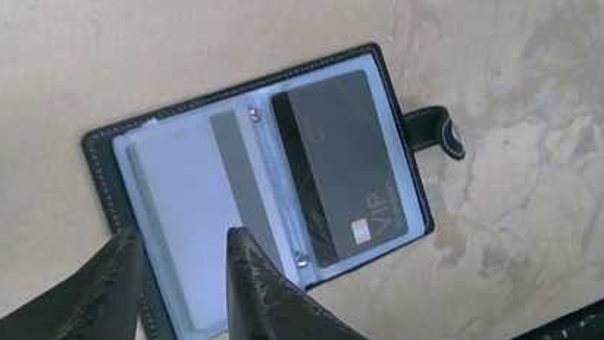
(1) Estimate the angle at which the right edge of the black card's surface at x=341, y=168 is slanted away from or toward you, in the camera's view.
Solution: Away by 32°.
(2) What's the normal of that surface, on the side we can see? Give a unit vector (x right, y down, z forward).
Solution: [0.47, -0.01, -0.88]
